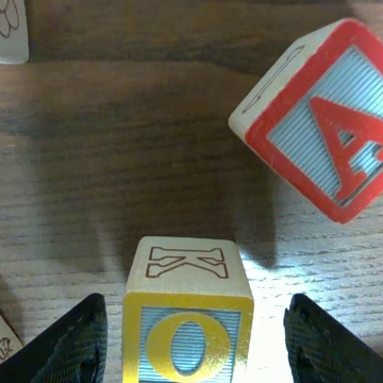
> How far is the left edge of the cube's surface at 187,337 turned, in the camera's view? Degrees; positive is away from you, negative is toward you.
-2
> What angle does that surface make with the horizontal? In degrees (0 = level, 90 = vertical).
2°
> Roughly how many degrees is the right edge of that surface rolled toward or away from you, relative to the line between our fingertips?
away by 2°
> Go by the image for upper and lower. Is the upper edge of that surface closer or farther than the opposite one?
closer
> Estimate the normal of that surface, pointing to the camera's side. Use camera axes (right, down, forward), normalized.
[0.03, 0.25, -0.97]
